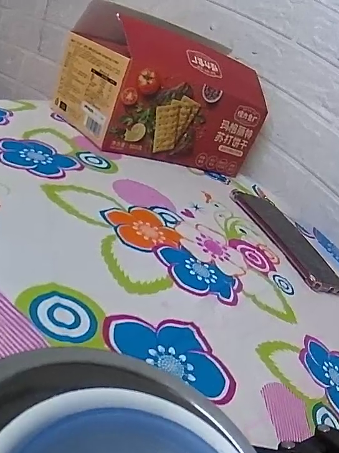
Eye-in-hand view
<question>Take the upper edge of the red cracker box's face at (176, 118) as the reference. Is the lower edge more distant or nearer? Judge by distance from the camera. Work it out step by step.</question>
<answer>Normal (right, down, forward): (0.54, 0.57, -0.61)
Result: more distant</answer>
